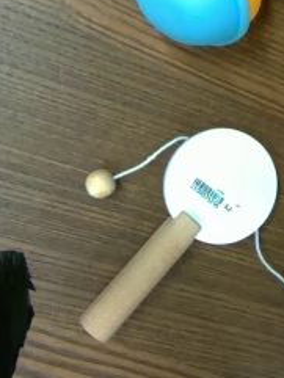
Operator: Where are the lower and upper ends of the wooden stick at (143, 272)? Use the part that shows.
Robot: (89, 332) and (192, 218)
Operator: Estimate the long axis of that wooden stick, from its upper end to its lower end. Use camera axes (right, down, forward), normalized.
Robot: x=-0.69, y=0.72, z=0.00
